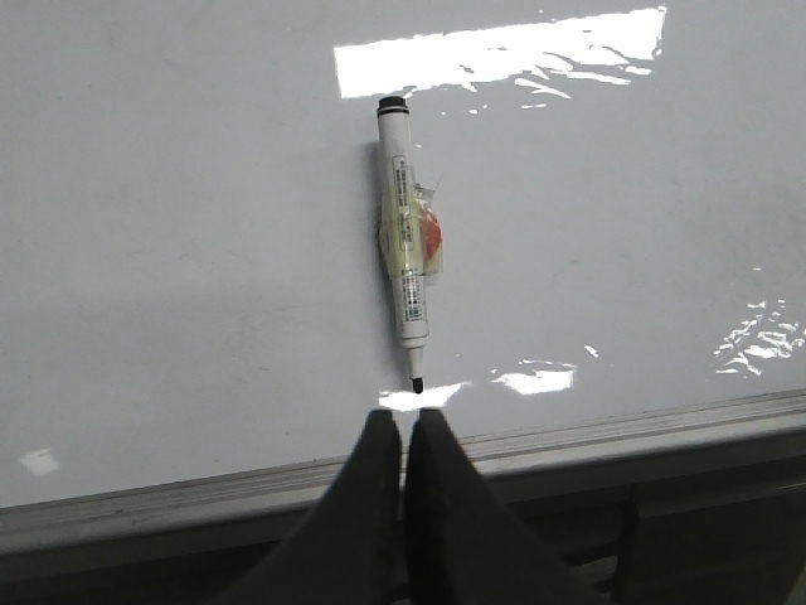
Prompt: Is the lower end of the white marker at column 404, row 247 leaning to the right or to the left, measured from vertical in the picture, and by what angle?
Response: to the right by 5 degrees

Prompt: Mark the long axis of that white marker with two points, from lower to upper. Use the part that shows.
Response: column 417, row 392 and column 390, row 97

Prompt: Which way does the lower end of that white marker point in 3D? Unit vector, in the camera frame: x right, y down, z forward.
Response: [0.09, 1.00, -0.01]

